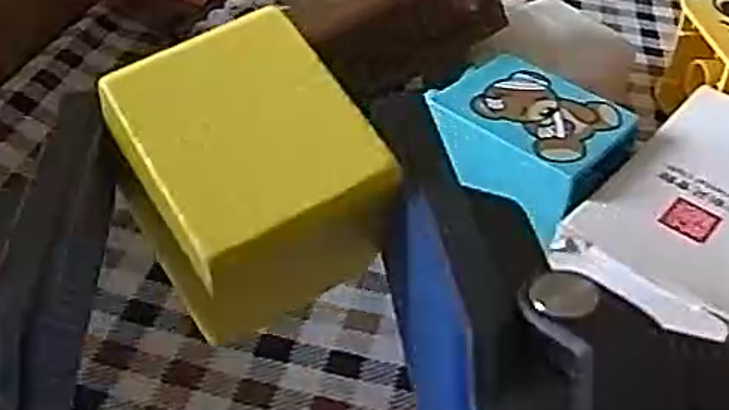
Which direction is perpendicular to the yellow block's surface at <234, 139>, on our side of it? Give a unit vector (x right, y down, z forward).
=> x=0.12, y=-0.46, z=-0.88
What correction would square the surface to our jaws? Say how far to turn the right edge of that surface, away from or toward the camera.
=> turn it 1 deg toward the camera
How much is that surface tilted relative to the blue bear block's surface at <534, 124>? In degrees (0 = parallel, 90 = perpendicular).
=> 22 deg
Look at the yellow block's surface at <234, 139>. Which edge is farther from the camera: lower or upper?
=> the upper edge
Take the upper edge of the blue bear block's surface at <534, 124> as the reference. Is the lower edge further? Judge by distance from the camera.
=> nope
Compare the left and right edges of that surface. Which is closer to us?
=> the left edge
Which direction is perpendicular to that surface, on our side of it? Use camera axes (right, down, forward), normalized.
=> x=0.12, y=-0.76, z=-0.64
